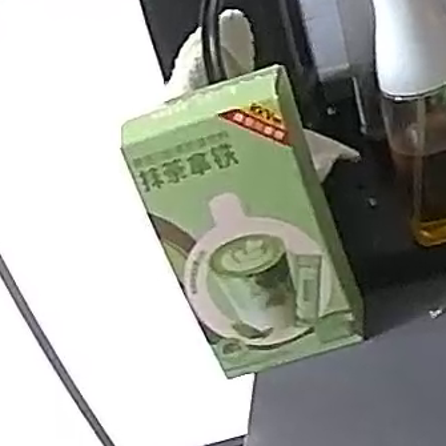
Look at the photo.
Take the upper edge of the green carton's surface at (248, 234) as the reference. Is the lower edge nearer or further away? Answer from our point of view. further away
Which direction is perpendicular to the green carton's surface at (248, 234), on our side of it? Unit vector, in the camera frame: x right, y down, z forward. (-0.12, 0.56, -0.82)
